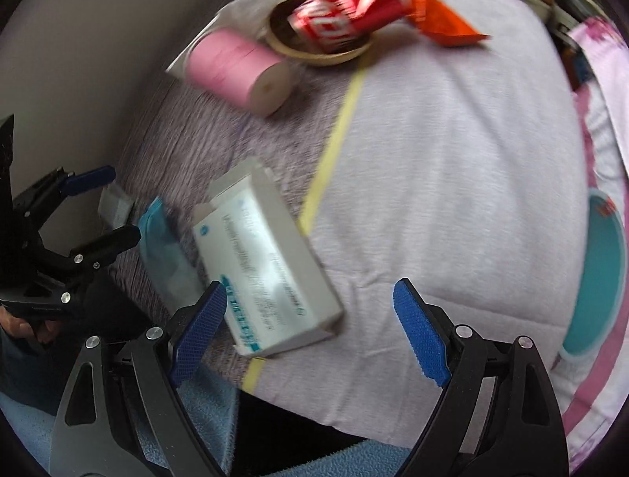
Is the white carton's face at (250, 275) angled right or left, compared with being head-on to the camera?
Left.
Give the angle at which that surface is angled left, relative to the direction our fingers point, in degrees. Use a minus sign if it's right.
17
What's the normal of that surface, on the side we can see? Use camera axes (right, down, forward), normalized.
(-0.24, -0.14, -0.96)
